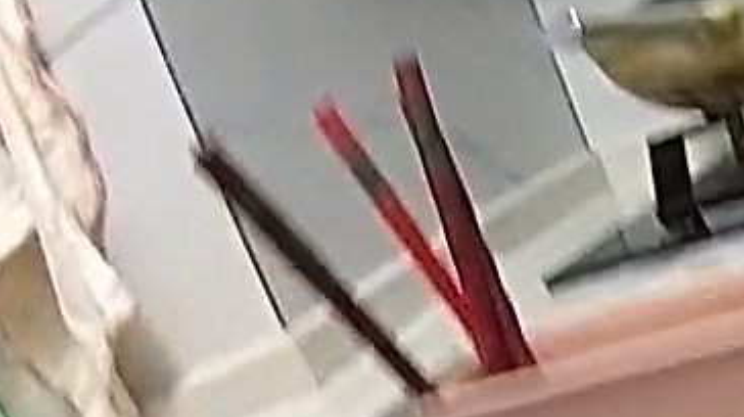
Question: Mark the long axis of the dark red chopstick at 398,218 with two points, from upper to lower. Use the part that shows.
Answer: 317,103 and 479,333

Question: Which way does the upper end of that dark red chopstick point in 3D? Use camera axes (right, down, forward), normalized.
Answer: [-0.55, -0.79, 0.26]

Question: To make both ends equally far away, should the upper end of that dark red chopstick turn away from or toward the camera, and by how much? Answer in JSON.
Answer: {"turn": "toward", "degrees": 14}

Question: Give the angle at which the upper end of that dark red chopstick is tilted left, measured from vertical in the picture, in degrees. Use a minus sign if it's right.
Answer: 35

